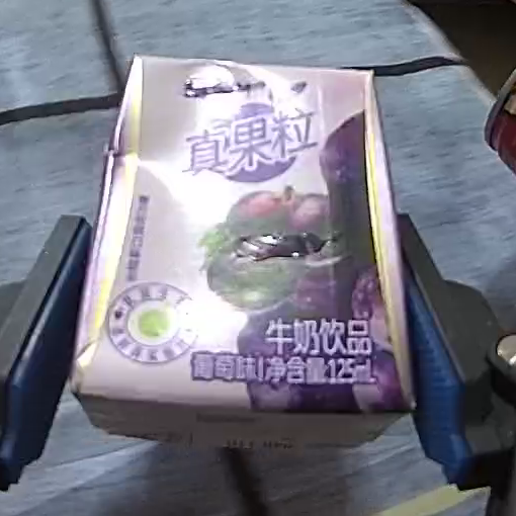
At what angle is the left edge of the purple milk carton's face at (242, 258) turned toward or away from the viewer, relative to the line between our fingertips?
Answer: Toward by 2 deg
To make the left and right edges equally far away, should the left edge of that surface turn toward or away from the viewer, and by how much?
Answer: Turn it away from the viewer by 4 deg
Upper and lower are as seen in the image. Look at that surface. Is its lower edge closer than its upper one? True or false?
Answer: True
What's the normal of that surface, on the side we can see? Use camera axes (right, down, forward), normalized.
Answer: x=0.08, y=-0.48, z=-0.88
